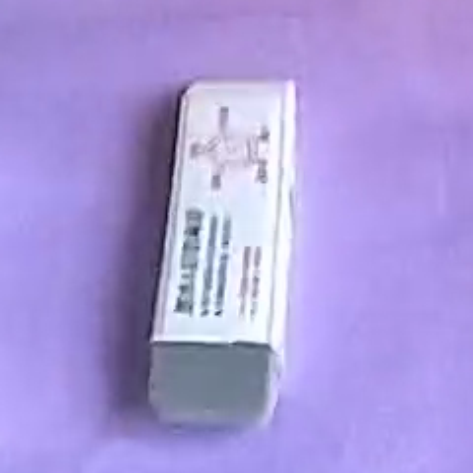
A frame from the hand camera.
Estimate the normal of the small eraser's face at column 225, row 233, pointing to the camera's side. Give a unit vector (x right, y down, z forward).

x=-0.07, y=-0.64, z=-0.76

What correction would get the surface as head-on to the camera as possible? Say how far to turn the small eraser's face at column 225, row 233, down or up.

Turn it down by 40 degrees

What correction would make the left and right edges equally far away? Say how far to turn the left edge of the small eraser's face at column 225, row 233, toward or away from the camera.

Turn it toward the camera by 6 degrees

